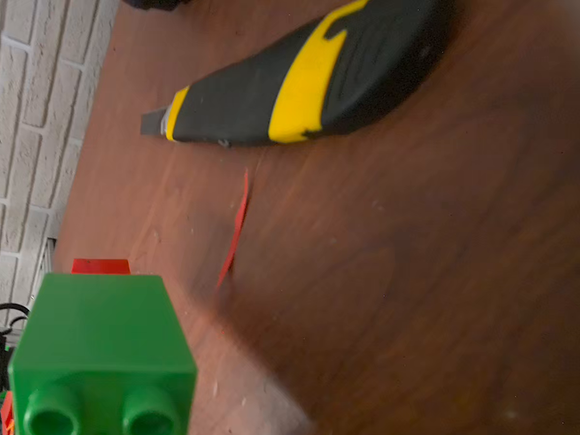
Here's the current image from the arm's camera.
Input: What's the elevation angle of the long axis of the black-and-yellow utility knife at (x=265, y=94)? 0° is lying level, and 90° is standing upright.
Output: 2°.
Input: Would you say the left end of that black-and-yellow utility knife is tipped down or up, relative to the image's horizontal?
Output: Down.
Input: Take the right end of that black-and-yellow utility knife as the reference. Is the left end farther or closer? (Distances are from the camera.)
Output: Farther.
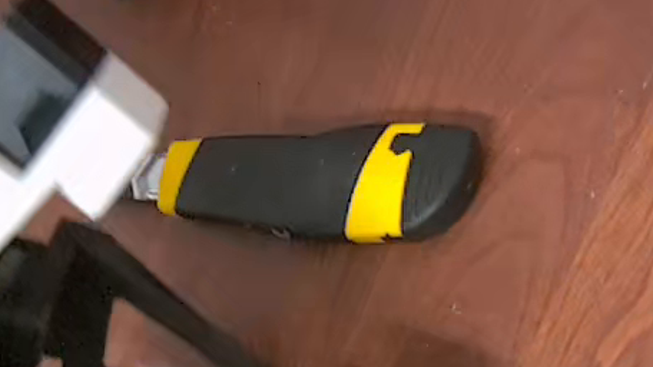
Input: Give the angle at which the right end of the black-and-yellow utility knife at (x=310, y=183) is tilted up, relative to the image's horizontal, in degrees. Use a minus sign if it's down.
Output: -2
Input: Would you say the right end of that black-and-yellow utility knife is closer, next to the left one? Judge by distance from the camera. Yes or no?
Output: Yes.
